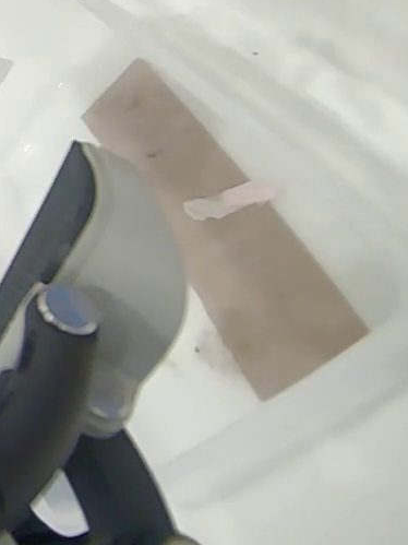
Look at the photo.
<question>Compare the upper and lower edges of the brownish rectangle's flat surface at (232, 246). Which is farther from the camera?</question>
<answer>the upper edge</answer>
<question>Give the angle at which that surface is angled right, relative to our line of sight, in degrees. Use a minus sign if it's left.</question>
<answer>-30</answer>
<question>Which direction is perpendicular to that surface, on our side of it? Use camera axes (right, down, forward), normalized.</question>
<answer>[-0.52, -0.13, -0.84]</answer>
